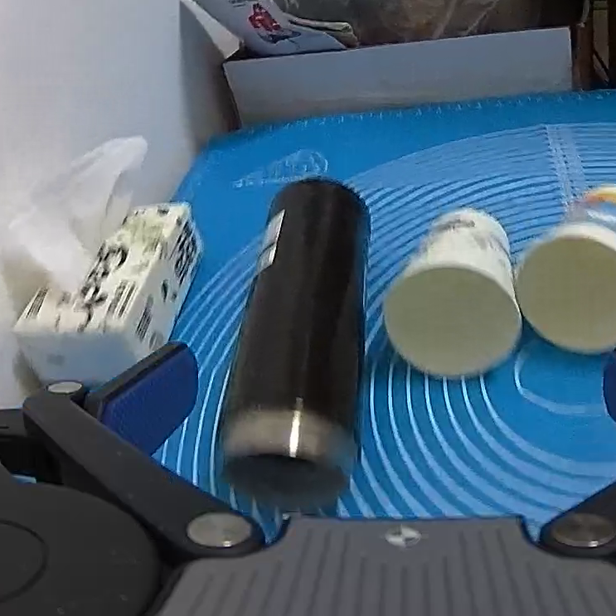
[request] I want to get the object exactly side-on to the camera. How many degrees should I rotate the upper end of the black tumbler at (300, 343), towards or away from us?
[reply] Turn it towards us by 44°
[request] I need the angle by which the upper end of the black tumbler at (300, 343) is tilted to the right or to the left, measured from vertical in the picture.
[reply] Right by 9°
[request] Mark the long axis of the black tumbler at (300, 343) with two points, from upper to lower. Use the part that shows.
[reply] (328, 180) and (275, 505)
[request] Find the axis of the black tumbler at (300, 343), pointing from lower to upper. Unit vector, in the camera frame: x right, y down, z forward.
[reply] x=0.12, y=-0.71, z=0.69
